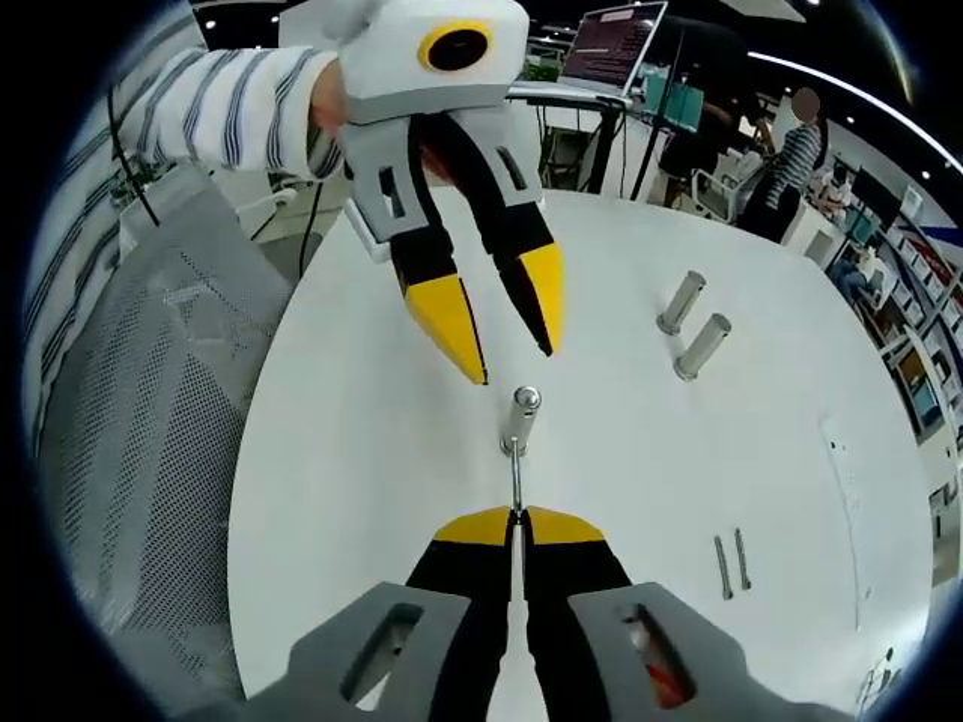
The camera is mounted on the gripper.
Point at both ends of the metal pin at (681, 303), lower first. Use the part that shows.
(664, 331) and (698, 274)

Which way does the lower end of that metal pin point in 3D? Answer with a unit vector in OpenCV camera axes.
(-0.05, 0.62, 0.78)

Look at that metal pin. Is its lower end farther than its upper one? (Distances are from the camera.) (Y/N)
Y

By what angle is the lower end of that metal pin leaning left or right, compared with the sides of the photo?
Left by 31 degrees.

